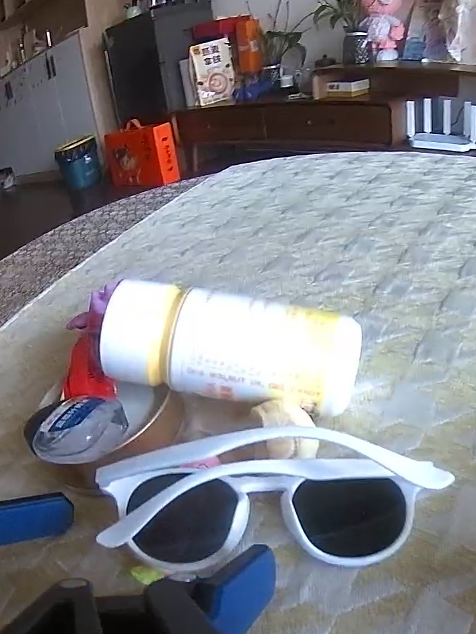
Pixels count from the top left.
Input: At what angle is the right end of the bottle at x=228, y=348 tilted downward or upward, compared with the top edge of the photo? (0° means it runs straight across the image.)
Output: down by 9 degrees
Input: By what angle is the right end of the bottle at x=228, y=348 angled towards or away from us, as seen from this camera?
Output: towards by 8 degrees
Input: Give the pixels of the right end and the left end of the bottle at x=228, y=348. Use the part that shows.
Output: x=357, y=370 and x=101, y=329
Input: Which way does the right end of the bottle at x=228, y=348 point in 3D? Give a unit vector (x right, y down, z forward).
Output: [0.98, 0.17, -0.12]
